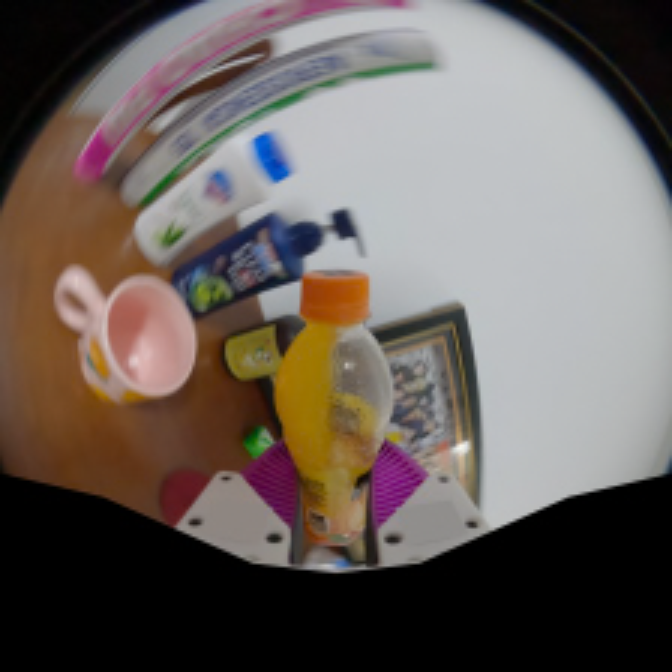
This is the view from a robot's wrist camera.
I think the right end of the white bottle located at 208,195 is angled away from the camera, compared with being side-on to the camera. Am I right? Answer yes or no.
no

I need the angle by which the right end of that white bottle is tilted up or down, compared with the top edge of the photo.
up by 36 degrees

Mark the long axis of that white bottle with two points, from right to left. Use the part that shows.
282,149 and 143,252

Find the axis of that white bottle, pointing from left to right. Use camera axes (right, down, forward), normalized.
(0.91, -0.29, -0.29)

